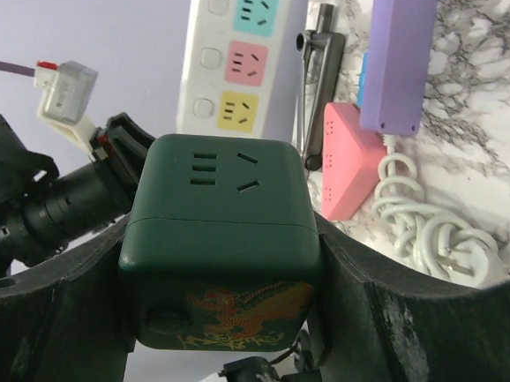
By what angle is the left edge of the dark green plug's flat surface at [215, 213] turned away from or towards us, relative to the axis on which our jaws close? 5° towards
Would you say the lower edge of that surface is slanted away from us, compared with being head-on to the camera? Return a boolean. false
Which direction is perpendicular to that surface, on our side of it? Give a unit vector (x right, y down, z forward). (0.12, -0.70, -0.70)
